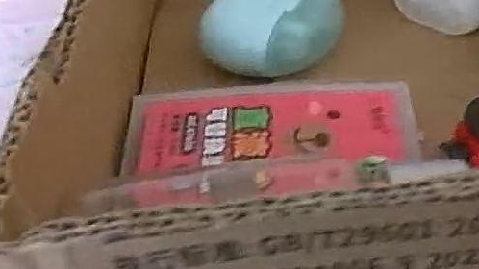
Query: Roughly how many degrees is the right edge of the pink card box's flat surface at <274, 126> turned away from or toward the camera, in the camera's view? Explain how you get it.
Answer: Normal (right, down, forward): x=-0.10, y=-0.74, z=-0.67
Result: toward by 5°
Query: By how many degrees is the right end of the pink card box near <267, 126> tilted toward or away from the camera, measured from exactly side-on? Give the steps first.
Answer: Ends: right <416, 115>; left <120, 144>
Axis, left to right (right, down, forward): x=0.99, y=-0.10, z=-0.03
Result: 0°
